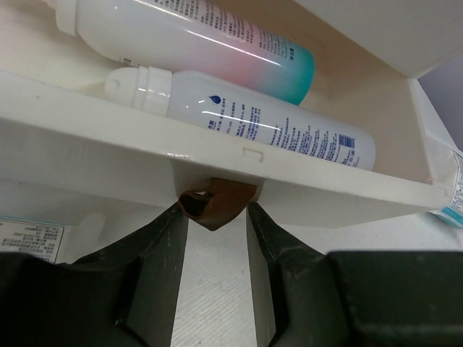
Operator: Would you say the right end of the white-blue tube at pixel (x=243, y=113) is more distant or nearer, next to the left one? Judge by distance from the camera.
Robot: more distant
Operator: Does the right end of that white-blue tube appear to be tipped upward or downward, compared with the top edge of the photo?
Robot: downward
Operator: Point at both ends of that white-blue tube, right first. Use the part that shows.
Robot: (x=377, y=153) and (x=107, y=73)
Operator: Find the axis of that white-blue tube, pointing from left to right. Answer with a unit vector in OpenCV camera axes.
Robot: x=0.93, y=0.21, z=0.32
